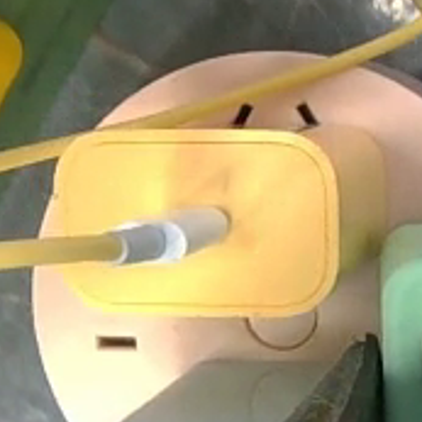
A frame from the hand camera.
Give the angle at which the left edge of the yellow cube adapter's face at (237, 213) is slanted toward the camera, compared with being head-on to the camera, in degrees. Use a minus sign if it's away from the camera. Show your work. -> Normal (right, down, forward): (-0.30, 0.06, -0.95)
Result: -16
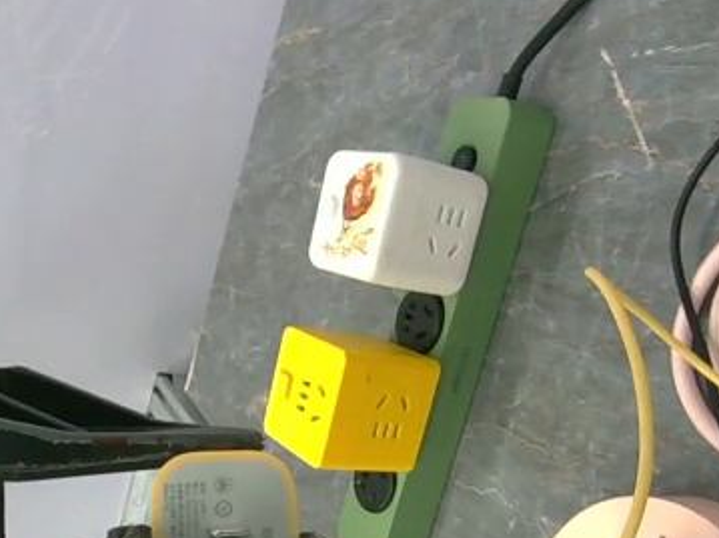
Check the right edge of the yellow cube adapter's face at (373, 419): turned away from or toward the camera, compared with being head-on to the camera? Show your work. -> Normal (right, down, forward): (0.55, 0.16, -0.82)
Result: away
